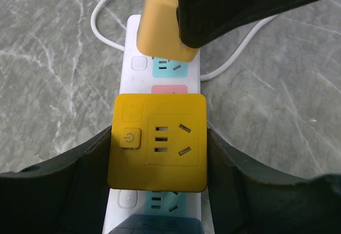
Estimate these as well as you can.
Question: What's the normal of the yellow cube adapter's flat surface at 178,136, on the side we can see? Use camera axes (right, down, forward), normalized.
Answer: x=-0.06, y=-0.24, z=-0.97

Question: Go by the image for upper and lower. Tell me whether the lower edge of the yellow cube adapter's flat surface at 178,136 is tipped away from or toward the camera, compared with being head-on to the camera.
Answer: toward

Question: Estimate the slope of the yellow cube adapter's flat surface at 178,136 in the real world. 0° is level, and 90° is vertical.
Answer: 3 deg

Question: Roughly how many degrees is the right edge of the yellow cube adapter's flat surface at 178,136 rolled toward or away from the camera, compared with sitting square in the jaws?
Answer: 3 deg toward

